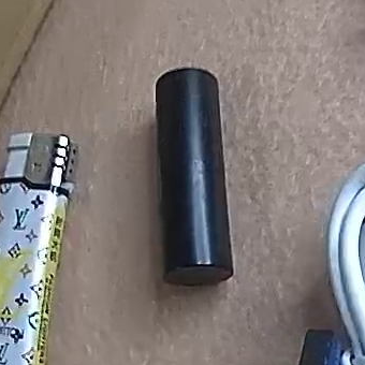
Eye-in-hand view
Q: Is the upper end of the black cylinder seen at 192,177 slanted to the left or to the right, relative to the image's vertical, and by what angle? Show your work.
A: Ends: upper 187,67; lower 200,287
Result: Left by 3 degrees
